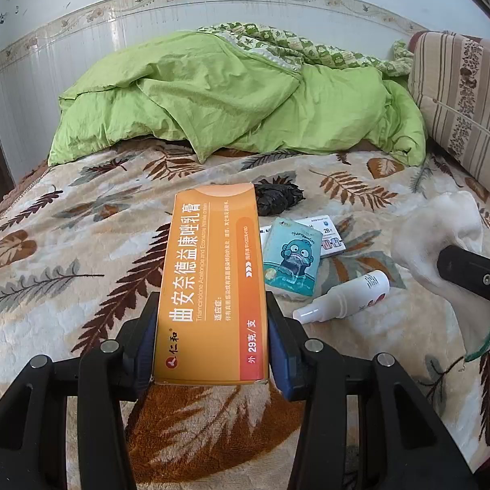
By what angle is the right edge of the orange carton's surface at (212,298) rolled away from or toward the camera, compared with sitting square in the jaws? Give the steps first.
Normal (right, down, forward): [0.04, -0.54, -0.84]
Line between the fingertips: [0.99, 0.00, 0.14]
Result: 5 deg toward
